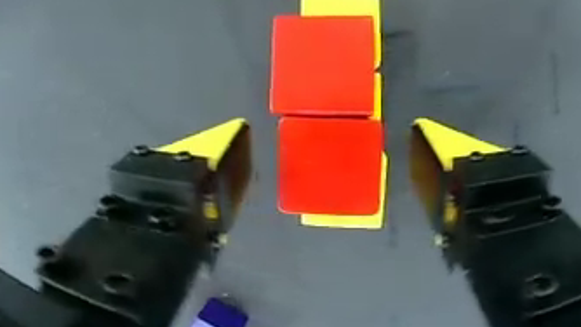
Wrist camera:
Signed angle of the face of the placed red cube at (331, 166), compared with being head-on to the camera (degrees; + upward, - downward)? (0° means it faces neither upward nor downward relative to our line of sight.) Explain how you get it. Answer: Normal (right, down, forward): x=-0.14, y=0.22, z=-0.97
Result: -13
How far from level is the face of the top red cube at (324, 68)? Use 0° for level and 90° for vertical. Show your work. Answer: Normal (right, down, forward): x=-0.13, y=0.18, z=-0.98
Up: x=-0.15, y=0.18, z=-0.97
Result: 1 degree
